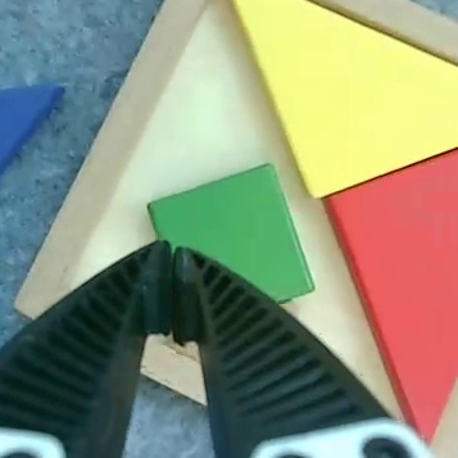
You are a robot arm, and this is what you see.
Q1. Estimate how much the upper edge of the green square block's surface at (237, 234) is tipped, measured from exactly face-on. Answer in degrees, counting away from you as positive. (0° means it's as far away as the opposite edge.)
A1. -3

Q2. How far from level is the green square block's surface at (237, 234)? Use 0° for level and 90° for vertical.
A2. 2°.

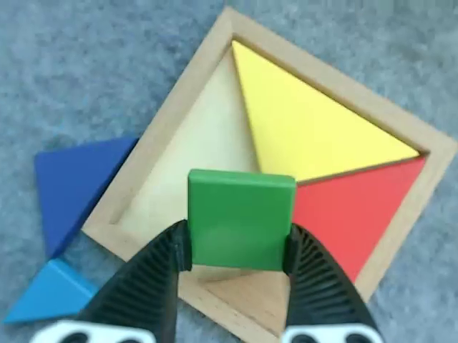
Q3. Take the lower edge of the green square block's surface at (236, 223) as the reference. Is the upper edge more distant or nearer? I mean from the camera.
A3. Nearer.

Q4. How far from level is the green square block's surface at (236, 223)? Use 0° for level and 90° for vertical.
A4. 27°.

